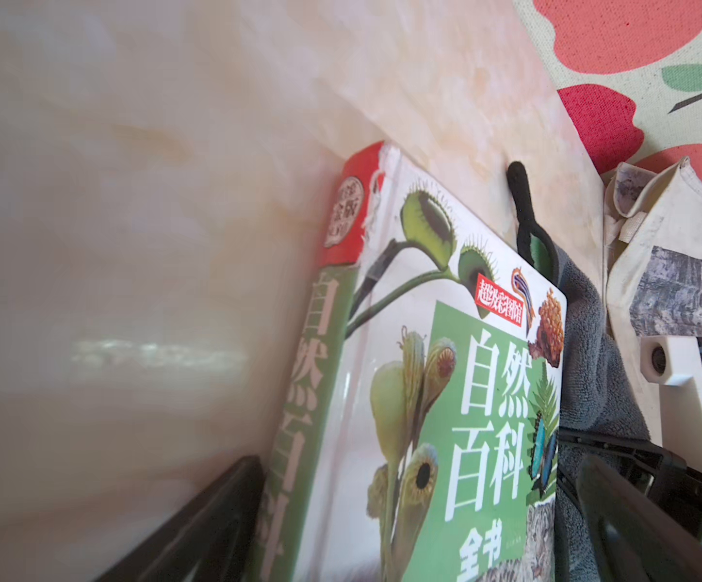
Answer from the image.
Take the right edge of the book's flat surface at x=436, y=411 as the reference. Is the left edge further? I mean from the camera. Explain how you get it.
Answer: Normal (right, down, forward): x=0.57, y=-0.03, z=-0.82
Result: no
